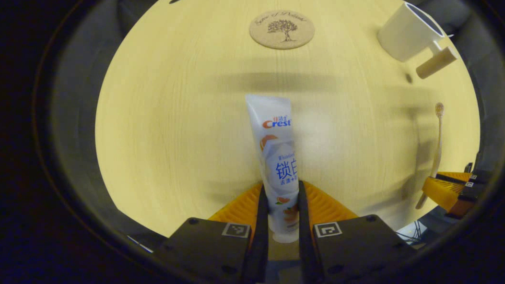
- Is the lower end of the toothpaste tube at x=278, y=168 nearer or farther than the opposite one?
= farther
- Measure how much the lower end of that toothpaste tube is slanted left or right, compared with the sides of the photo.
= right by 8 degrees
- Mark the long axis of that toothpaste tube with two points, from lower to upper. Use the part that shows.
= x=290, y=242 and x=268, y=92
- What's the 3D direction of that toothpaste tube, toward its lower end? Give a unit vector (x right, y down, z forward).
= [0.12, 0.98, 0.15]
